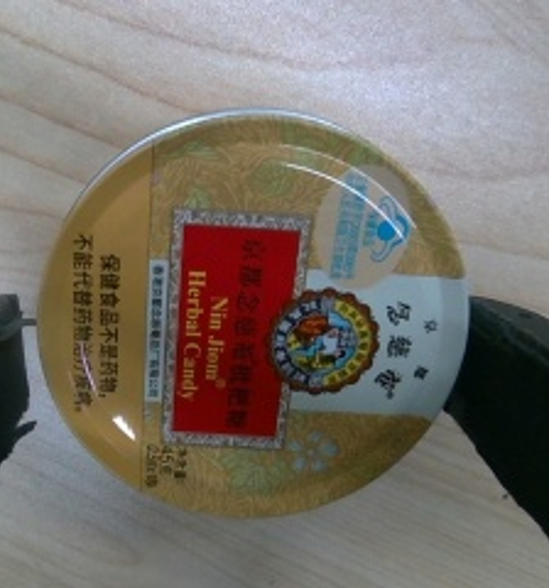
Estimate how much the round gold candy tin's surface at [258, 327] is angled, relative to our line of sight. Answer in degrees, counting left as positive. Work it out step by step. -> Normal (right, down, forward): (0.14, 0.31, -0.94)
Result: -7
